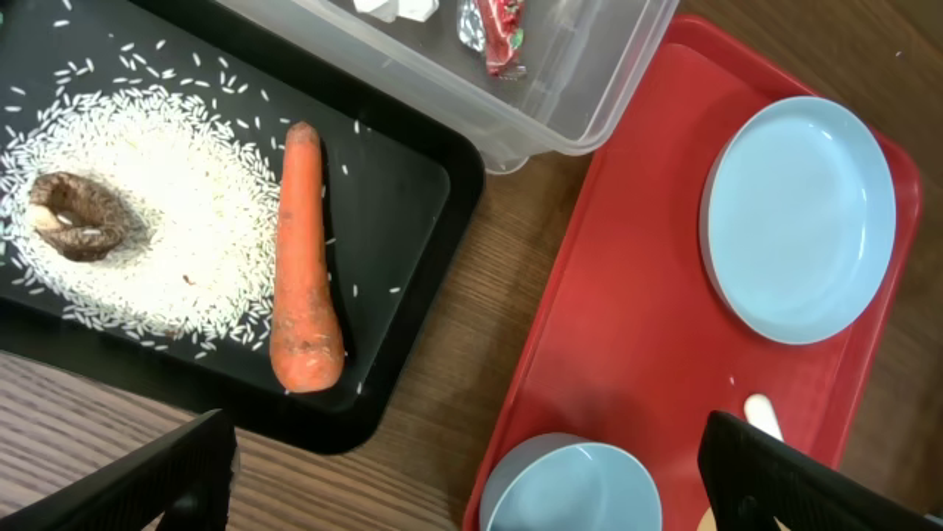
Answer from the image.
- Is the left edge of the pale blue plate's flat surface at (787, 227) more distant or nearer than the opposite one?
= nearer
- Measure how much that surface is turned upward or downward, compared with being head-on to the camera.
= 0 degrees
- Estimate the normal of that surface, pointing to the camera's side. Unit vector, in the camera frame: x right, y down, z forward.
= x=0.26, y=0.05, z=-0.96
